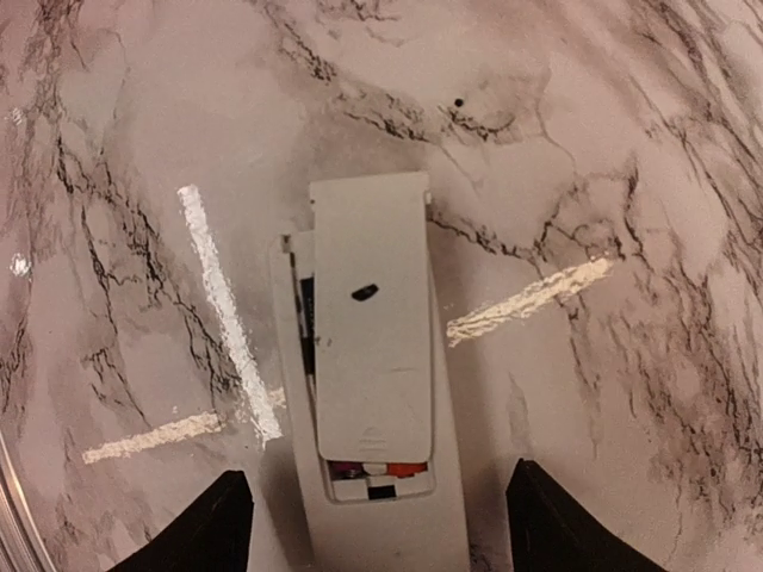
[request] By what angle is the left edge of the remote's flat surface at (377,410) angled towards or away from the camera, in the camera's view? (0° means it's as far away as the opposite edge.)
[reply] 5 degrees away
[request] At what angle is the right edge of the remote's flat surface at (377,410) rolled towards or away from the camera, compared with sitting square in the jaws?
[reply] 5 degrees towards
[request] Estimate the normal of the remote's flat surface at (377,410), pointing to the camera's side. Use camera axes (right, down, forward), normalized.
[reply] (-0.07, -0.08, -0.99)
